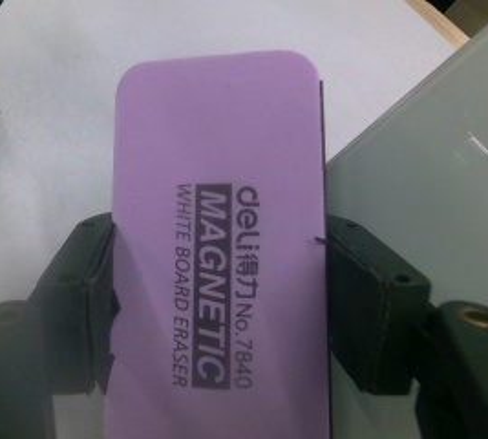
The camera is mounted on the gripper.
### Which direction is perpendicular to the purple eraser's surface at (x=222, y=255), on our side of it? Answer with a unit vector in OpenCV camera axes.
x=-0.02, y=-0.14, z=-0.99

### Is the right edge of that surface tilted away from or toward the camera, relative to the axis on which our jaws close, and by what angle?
11 degrees toward the camera

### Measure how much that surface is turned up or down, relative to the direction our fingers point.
26 degrees up

